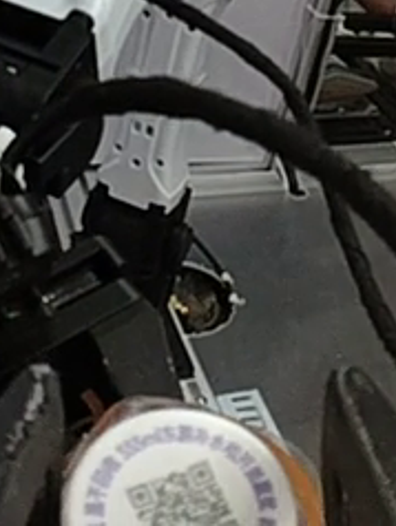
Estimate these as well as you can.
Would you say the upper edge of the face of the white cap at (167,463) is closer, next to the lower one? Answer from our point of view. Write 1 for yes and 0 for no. 0
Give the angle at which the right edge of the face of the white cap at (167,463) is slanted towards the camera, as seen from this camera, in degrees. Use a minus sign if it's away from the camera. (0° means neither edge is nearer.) 2
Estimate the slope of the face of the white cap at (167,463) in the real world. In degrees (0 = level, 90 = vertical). 23°
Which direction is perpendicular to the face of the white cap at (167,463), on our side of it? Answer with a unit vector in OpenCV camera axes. [0.00, -0.47, -0.89]
